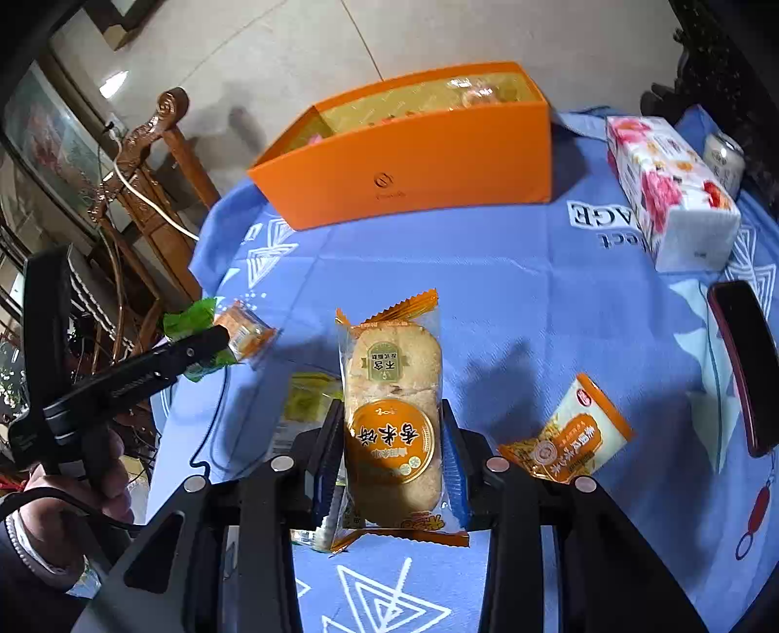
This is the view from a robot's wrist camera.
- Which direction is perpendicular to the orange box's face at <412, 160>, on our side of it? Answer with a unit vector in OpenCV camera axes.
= [-0.19, 0.87, -0.45]
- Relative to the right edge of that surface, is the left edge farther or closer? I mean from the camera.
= Farther
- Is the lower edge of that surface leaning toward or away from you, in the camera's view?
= Away
